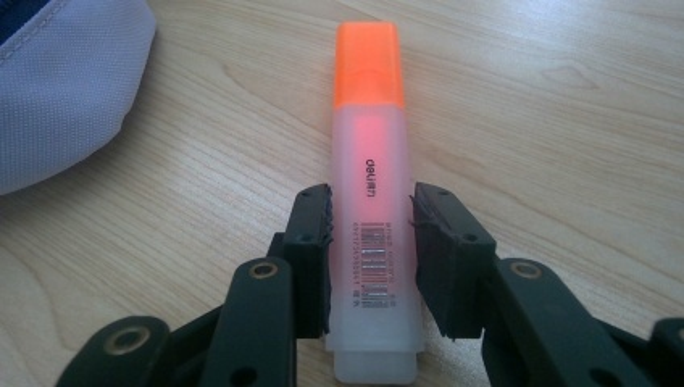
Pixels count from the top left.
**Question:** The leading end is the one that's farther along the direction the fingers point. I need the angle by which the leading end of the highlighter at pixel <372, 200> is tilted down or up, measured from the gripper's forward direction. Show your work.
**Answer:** Ends: upper <366, 21>; lower <377, 383>
Axis, lower to upper (right, down, forward): [0.01, -0.91, 0.42]
Fingers: [-0.01, -0.31, 0.95]
Result: Up by 47 degrees.

